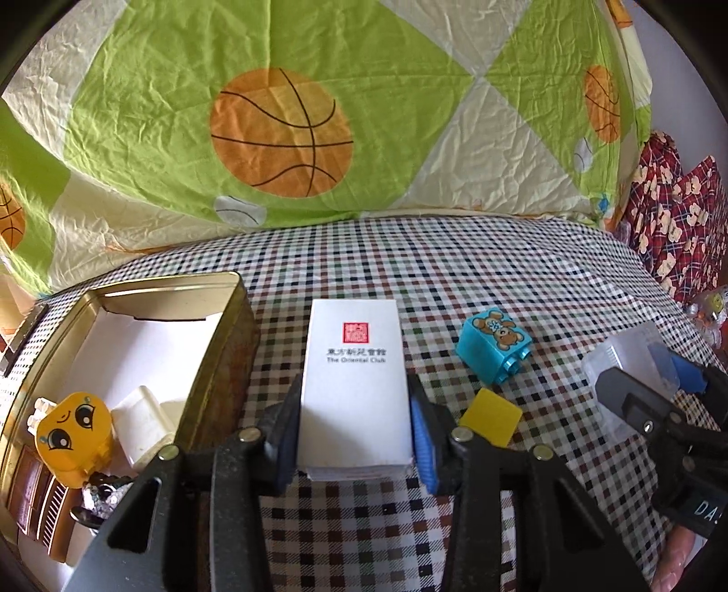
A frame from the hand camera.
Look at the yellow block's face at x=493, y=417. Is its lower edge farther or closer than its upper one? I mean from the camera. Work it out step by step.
Normal (right, down, forward): (-0.03, -0.79, -0.61)
Result: closer
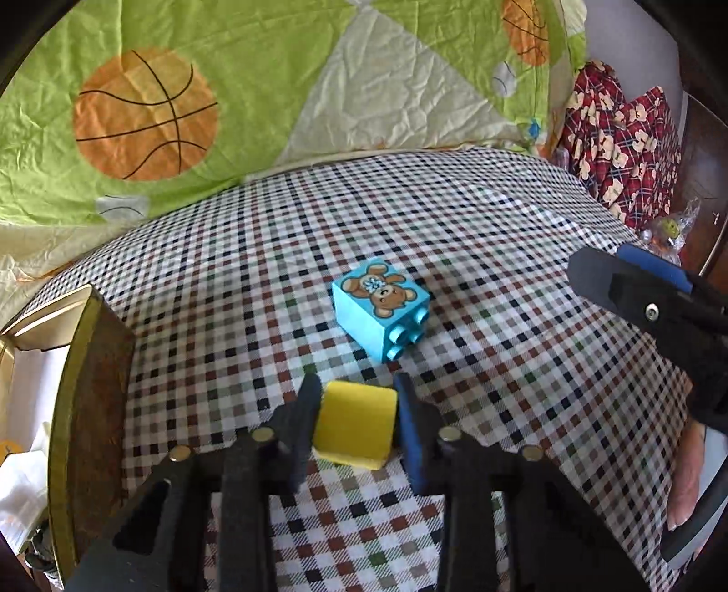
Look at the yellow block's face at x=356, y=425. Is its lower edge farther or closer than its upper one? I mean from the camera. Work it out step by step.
Normal (right, down, forward): (-0.03, -0.60, -0.80)
Result: closer
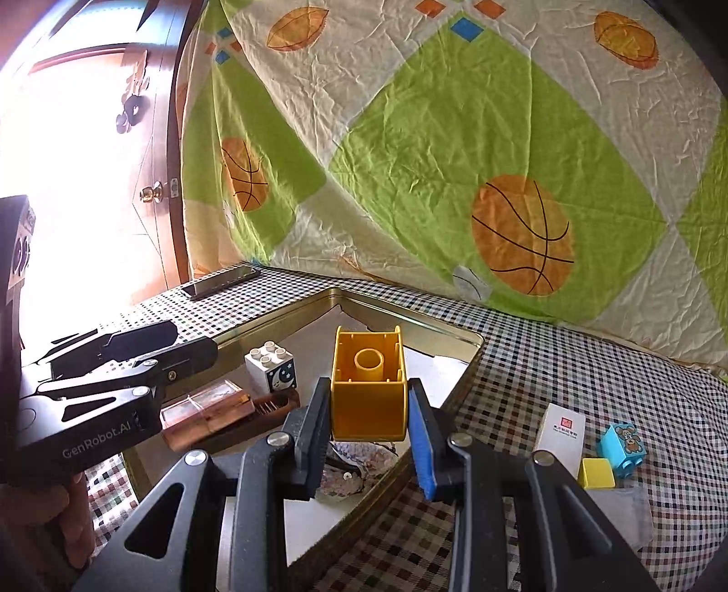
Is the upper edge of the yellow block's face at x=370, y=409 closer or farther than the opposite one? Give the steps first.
Normal (right, down, forward): (0.02, 0.12, -0.99)
Result: closer
